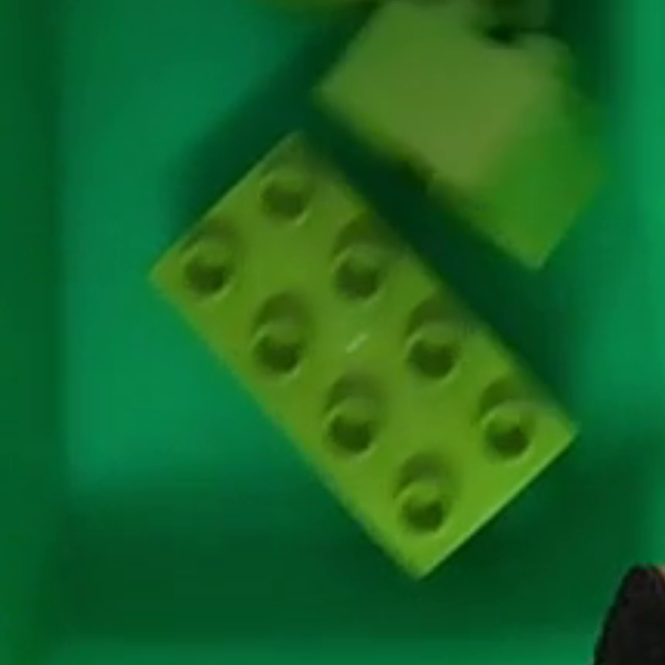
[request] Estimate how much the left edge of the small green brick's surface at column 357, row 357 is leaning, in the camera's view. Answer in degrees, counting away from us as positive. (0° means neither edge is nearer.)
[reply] 7
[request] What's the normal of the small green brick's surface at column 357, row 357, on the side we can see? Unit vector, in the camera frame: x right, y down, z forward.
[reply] (-0.15, 0.00, -0.99)
